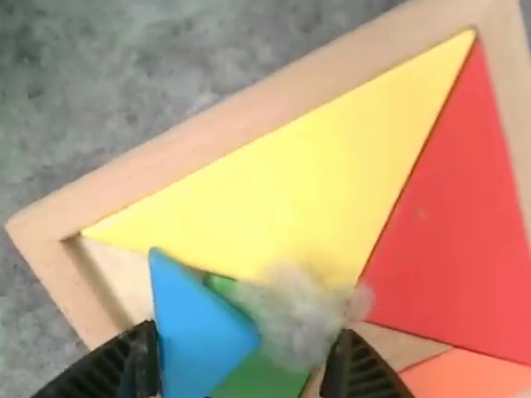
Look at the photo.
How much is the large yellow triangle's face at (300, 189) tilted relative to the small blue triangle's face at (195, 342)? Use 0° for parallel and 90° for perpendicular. 5 deg
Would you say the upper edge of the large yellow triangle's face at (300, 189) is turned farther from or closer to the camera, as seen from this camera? Closer
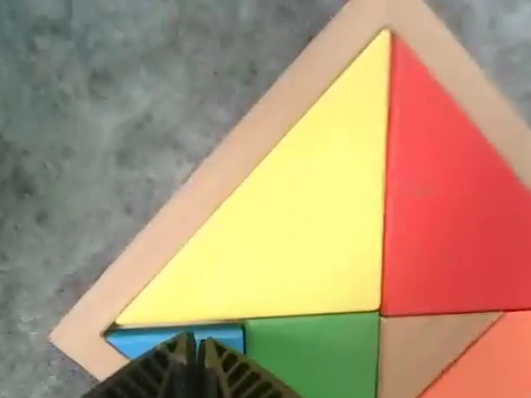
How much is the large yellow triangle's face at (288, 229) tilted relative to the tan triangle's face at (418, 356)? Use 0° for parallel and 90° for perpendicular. 2 deg
